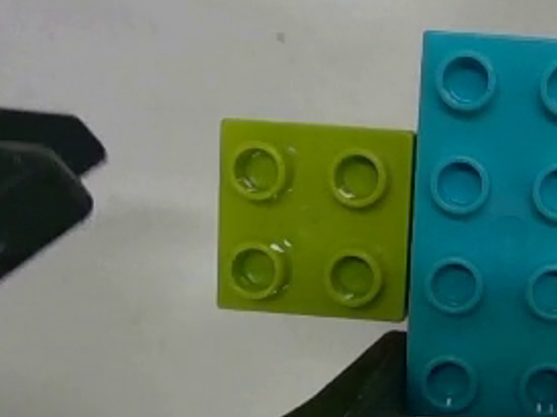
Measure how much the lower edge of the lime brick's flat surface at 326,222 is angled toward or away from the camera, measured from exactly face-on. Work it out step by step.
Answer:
Normal (right, down, forward): [-0.35, 0.09, -0.93]
Result: Away from the camera by 6 degrees.
